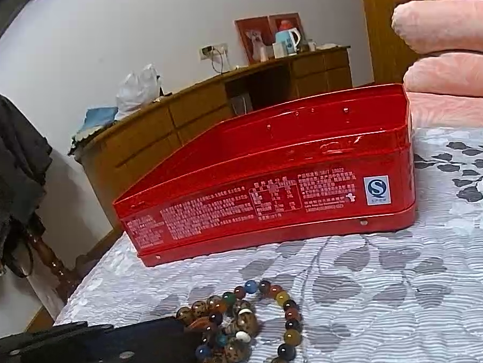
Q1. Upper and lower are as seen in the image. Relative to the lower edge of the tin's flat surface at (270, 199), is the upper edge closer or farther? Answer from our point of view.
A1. closer

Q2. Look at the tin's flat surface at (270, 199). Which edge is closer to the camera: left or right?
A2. right

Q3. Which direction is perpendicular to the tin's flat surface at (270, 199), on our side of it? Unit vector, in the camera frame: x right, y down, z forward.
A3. x=-0.37, y=0.41, z=-0.83

